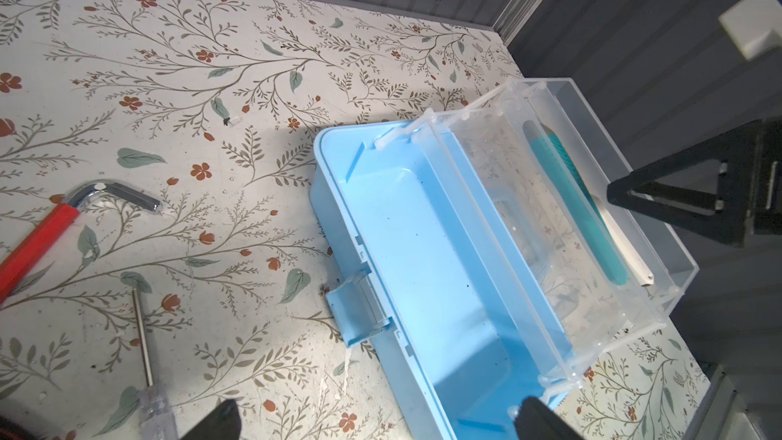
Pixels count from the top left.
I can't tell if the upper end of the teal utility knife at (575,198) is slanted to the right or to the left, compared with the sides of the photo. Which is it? left
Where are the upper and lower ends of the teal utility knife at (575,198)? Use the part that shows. (531,118) and (623,284)
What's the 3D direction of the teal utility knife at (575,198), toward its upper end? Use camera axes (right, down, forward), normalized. x=-0.45, y=-0.87, z=0.18
